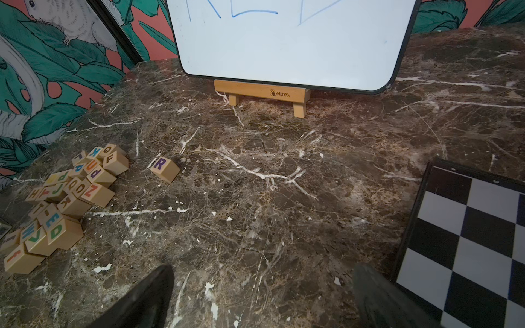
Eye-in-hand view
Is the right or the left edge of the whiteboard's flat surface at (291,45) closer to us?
Right.
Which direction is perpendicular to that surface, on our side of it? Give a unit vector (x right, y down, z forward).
[-0.52, 0.46, -0.72]
